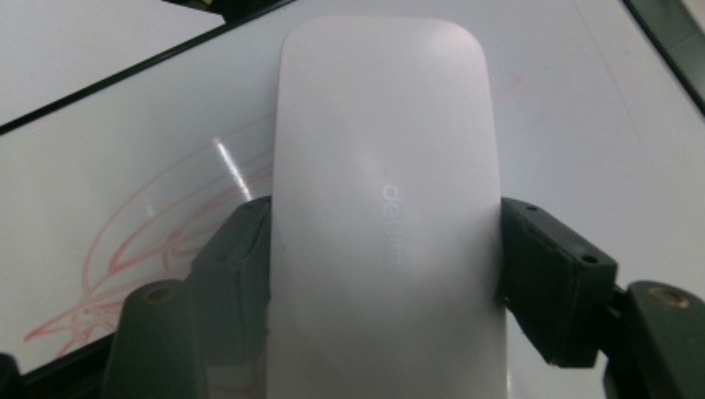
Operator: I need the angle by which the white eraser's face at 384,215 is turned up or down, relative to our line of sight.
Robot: 9° up.
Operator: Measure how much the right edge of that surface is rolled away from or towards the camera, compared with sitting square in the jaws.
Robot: 2° away.
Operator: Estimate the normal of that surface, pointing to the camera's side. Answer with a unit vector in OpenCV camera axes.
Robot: [0.04, -0.20, -0.98]
